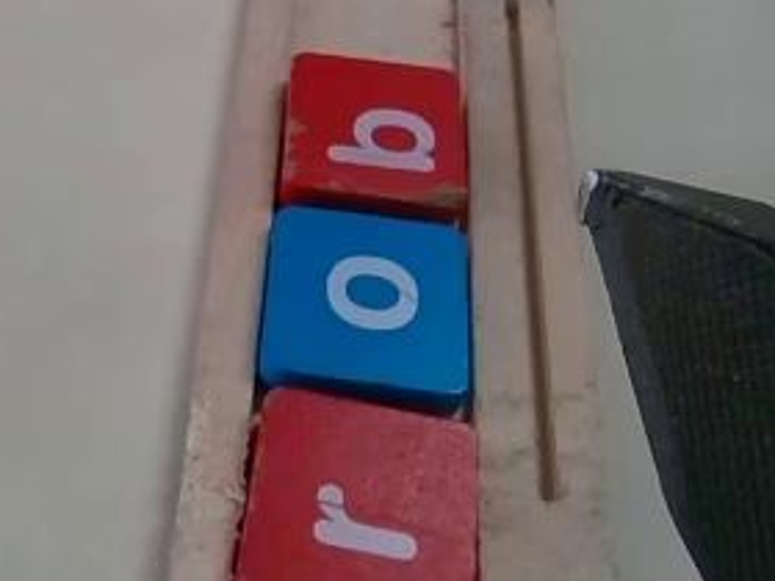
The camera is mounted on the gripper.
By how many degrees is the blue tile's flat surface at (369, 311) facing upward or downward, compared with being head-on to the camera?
up by 33°
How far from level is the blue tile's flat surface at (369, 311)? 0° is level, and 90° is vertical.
3°
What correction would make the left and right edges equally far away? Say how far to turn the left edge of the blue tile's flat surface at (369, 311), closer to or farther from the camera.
turn it farther from the camera by 8°
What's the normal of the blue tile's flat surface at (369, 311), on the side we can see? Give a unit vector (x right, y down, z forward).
(0.12, -0.56, -0.82)
